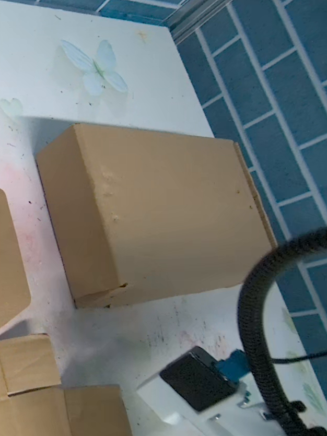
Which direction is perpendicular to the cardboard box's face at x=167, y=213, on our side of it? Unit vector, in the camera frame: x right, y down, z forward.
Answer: x=0.82, y=-0.35, z=-0.45
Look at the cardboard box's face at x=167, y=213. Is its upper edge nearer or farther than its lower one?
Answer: Farther.
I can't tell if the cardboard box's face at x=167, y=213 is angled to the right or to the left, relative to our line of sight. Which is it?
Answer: Right.
